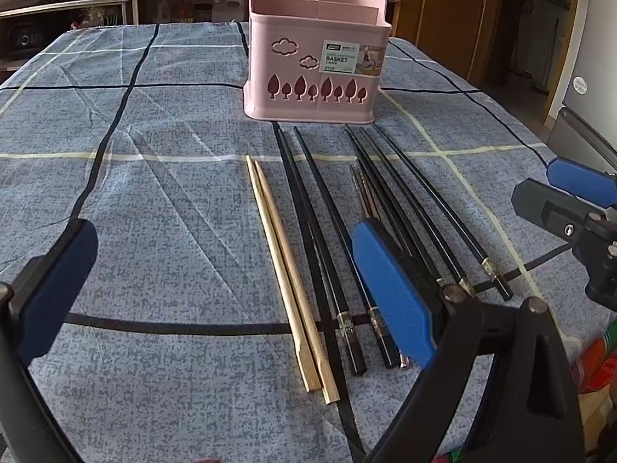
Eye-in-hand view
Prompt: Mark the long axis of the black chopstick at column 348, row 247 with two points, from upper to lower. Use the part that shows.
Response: column 295, row 127 and column 392, row 368

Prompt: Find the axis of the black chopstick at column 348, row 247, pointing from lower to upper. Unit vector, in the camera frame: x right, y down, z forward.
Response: x=-0.26, y=-0.76, z=0.59

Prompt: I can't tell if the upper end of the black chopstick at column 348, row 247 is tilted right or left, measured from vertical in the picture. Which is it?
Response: left

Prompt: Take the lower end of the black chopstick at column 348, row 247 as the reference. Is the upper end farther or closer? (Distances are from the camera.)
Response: farther

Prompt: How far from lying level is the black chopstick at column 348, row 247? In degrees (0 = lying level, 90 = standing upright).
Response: 2°

